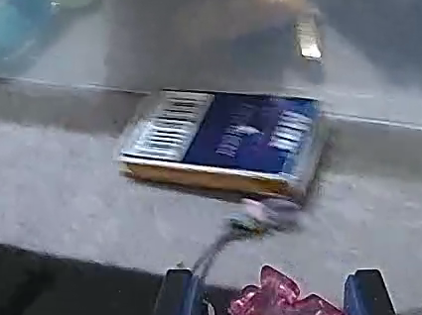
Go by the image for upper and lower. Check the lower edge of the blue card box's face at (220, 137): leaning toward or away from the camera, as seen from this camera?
Toward.
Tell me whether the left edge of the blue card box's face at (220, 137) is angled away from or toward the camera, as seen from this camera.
Away.
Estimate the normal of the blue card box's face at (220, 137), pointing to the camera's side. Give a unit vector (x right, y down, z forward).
(-0.37, -0.61, -0.70)
